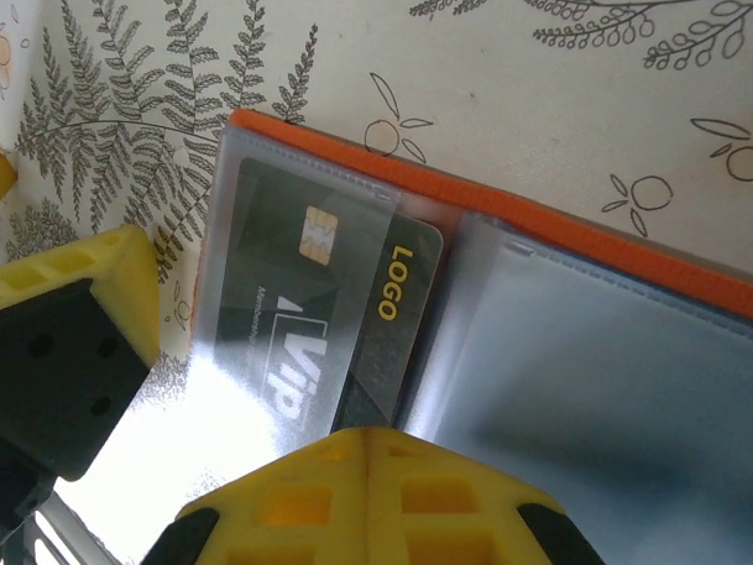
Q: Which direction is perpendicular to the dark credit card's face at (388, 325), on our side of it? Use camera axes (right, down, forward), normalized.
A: x=-0.52, y=0.19, z=-0.83
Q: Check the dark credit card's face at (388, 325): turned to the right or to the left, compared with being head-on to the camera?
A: To the left.
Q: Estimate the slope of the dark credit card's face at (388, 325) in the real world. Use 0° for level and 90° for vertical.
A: 0 degrees.
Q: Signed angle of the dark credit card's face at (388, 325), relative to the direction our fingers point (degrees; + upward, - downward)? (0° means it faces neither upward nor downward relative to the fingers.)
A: 14
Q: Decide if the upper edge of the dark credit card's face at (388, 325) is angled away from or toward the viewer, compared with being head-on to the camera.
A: Toward the viewer.
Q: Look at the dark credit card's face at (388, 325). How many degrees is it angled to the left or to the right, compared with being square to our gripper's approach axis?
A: 34 degrees to the left.
